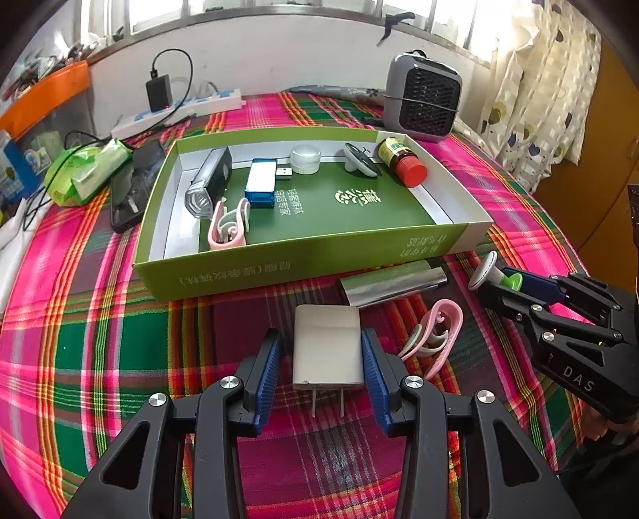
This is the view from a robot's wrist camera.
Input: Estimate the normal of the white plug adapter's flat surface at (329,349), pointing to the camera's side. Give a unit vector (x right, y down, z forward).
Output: (0.11, -0.57, -0.82)
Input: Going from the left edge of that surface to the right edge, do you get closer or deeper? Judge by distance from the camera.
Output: deeper
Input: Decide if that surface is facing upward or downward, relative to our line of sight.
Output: up
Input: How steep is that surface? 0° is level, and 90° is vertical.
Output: 4 deg
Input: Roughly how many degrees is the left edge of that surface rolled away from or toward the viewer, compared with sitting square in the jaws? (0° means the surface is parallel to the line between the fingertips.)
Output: toward by 5 deg
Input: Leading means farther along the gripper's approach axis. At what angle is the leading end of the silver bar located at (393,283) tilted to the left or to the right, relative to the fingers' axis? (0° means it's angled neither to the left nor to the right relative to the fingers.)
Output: right by 74 deg
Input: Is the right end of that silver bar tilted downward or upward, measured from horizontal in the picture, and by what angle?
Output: up by 14 deg
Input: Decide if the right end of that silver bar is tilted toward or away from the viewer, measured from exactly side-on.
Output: away
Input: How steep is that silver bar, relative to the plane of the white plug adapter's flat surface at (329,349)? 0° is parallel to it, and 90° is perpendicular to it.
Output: 0 deg
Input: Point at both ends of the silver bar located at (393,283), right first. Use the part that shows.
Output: (445,269) and (342,295)
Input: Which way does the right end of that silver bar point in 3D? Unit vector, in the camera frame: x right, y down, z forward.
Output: (0.95, -0.18, 0.26)
